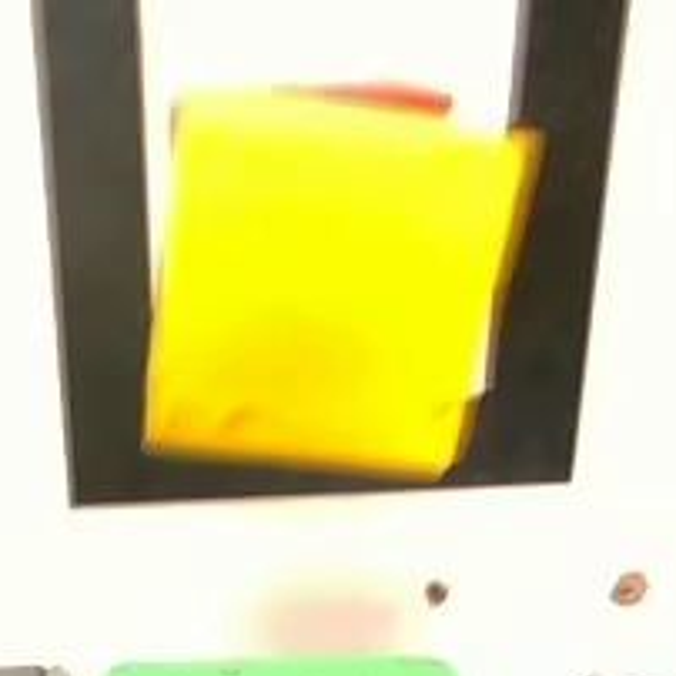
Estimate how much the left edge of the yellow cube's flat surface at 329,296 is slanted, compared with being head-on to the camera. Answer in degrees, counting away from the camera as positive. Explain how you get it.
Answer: Normal (right, down, forward): x=0.12, y=0.17, z=-0.98
Result: -7
